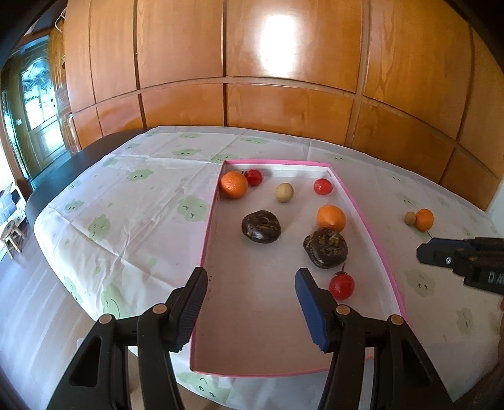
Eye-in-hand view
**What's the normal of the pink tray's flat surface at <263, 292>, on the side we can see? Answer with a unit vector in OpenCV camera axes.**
x=0.02, y=-0.77, z=-0.64

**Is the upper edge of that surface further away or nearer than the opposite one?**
Further away.

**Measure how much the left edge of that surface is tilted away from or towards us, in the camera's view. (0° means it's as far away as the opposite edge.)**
Towards by 4 degrees.

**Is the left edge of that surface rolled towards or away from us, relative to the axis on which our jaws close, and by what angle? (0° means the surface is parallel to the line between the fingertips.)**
0 degrees.

